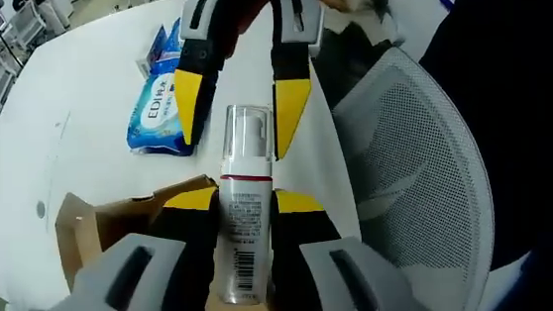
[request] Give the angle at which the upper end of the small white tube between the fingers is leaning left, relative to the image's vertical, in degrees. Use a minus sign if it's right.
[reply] -1
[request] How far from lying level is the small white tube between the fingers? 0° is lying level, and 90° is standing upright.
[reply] 7 degrees
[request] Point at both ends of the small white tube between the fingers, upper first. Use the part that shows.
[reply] column 247, row 106 and column 242, row 304
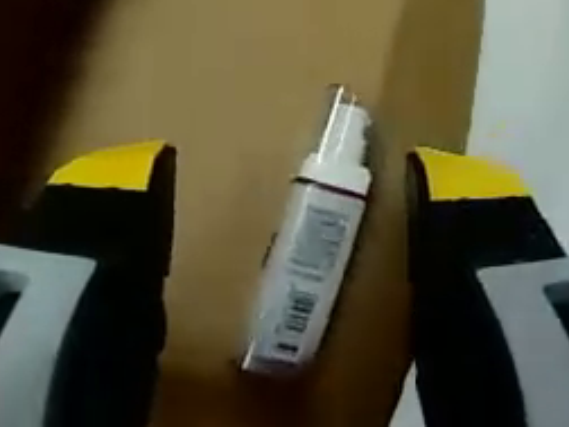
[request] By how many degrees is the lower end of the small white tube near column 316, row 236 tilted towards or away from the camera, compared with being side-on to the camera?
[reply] 1 degree towards
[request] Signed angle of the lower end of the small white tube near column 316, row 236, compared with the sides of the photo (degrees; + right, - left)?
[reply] -17
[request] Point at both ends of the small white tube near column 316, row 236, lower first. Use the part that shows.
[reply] column 268, row 376 and column 356, row 90
